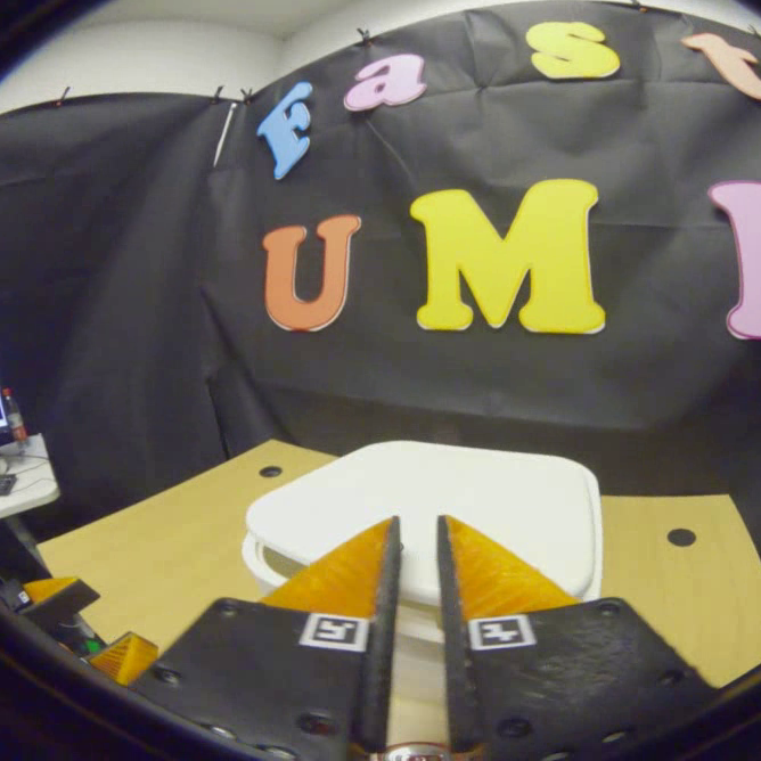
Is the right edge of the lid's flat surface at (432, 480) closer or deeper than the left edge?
closer
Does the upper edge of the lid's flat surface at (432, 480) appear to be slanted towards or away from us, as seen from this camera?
away
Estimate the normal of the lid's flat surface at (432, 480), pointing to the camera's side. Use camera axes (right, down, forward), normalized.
x=-0.11, y=-0.97, z=-0.22
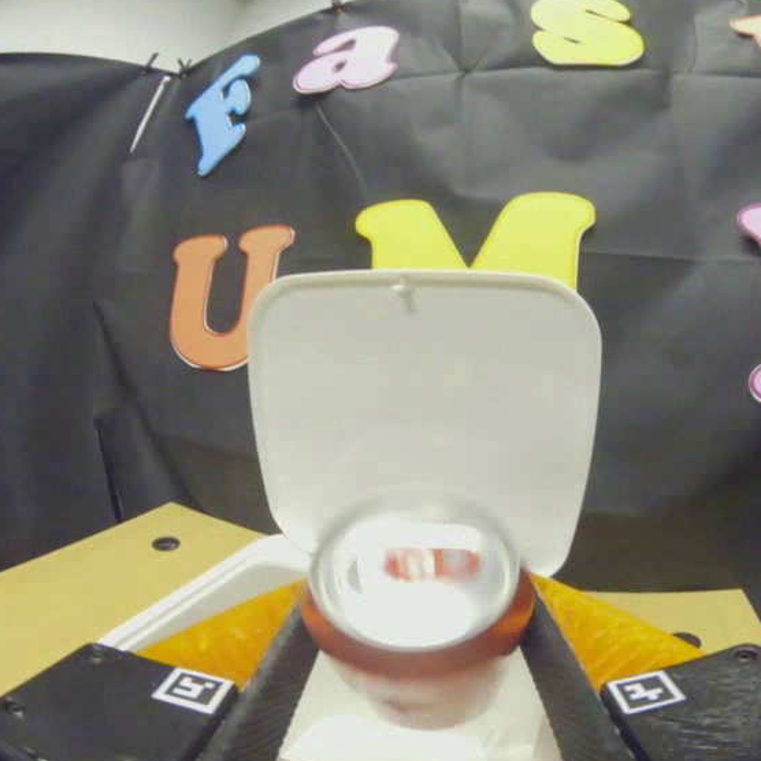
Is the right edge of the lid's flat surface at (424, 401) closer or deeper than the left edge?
closer
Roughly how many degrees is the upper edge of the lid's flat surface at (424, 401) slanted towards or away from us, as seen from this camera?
13° towards
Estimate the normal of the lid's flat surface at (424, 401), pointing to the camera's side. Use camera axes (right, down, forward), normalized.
x=-0.37, y=0.17, z=-0.91
